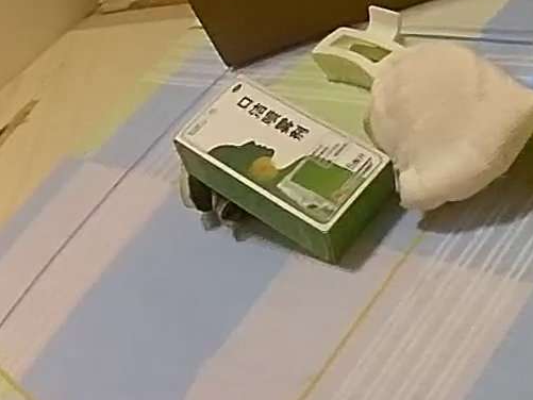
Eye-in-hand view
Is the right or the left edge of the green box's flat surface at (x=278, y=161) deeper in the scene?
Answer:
Left
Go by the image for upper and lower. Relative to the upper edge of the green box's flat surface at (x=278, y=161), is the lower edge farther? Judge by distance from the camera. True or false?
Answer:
False
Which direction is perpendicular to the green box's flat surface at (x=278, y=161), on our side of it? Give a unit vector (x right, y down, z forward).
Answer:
(-0.36, -0.51, -0.78)
